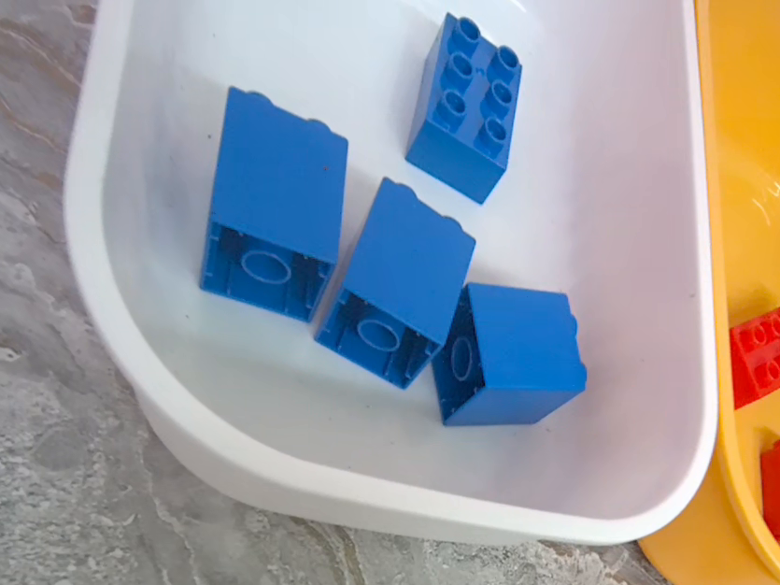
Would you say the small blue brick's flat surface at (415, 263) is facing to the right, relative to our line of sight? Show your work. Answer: Normal (right, down, forward): x=0.35, y=-0.48, z=-0.80
Result: Yes
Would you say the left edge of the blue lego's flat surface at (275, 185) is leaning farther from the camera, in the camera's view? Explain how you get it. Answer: Normal (right, down, forward): x=0.35, y=-0.50, z=-0.79
Result: No
